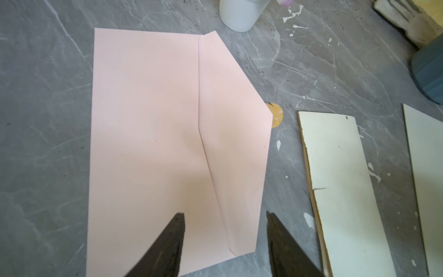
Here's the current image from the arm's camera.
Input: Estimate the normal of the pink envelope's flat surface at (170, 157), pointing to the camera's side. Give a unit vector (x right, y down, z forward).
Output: [0.24, -0.24, -0.94]
